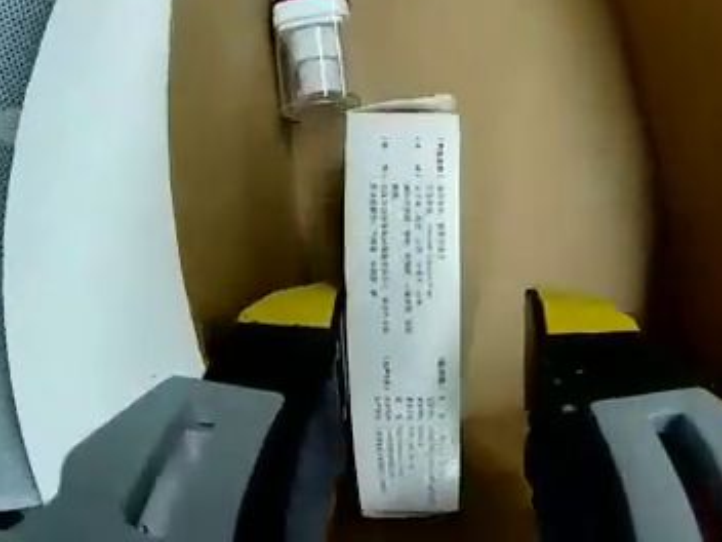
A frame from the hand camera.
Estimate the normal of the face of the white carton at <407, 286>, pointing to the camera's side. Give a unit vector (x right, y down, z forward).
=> x=-0.09, y=0.16, z=-0.98
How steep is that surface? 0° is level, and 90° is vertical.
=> 2 deg
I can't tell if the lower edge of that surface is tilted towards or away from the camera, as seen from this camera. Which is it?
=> away from the camera
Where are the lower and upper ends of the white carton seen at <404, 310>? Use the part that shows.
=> <413, 517> and <401, 96>
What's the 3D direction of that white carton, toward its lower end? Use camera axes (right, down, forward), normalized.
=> x=0.01, y=0.99, z=0.16
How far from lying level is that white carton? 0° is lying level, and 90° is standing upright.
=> 0 deg
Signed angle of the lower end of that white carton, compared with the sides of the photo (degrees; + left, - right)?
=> -2
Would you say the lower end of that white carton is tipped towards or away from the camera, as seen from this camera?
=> away from the camera
